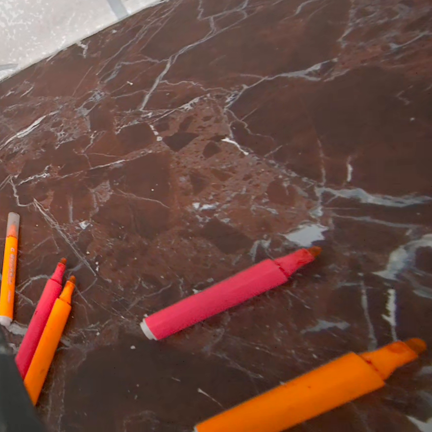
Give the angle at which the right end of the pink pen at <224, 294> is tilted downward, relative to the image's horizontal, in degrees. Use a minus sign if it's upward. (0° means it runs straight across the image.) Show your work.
Ends: right <320, 248>; left <144, 333>
Result: -26
